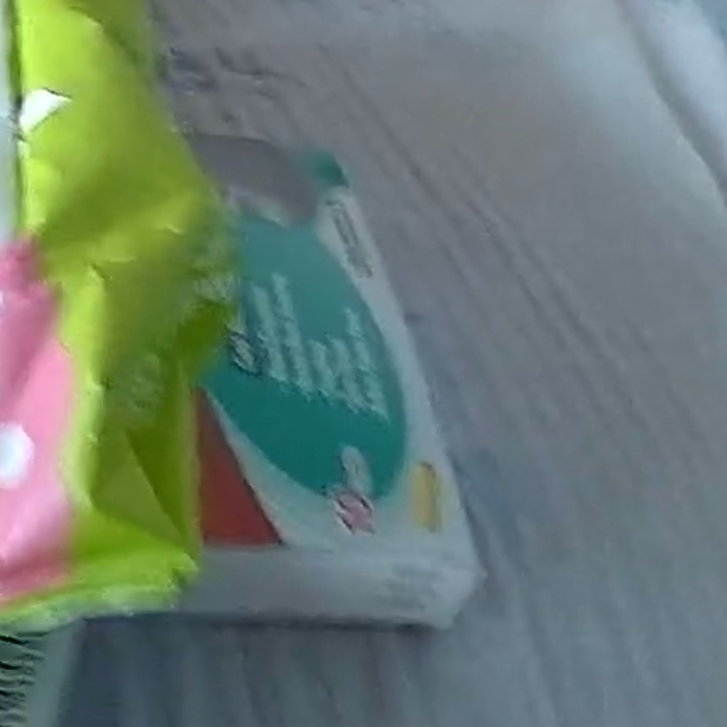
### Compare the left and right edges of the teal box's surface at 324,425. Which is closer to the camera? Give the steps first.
Normal (right, down, forward): (0.33, -0.68, -0.66)
Result: the left edge

